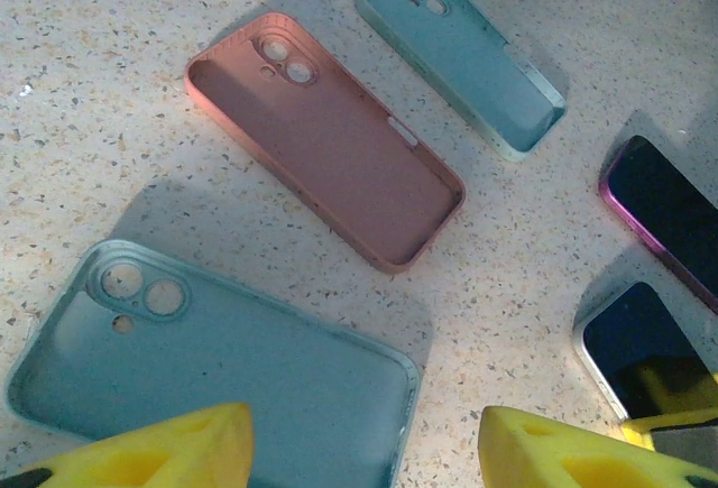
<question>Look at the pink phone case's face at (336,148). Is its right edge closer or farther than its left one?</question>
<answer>farther</answer>
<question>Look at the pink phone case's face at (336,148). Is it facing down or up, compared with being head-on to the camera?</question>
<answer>up</answer>
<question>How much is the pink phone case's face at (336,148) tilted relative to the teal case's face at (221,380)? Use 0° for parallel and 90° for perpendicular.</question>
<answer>1 deg</answer>
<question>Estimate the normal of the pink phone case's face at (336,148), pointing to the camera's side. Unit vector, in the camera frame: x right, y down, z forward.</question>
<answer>[0.32, -0.36, -0.88]</answer>
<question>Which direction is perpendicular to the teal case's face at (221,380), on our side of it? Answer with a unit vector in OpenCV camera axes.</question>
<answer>[0.32, -0.37, -0.87]</answer>
